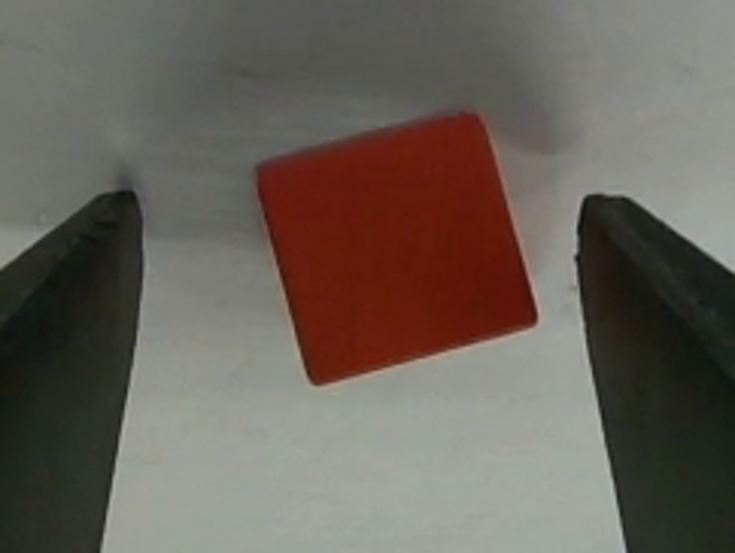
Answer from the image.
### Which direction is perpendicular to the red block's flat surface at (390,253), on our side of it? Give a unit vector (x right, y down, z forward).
x=0.00, y=0.16, z=-0.99

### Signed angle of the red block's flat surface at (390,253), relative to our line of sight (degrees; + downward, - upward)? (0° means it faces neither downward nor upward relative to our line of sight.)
8

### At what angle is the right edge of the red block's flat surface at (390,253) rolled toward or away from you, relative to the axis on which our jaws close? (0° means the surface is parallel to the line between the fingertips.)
1 deg away from me

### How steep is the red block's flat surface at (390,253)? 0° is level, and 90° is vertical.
41 deg

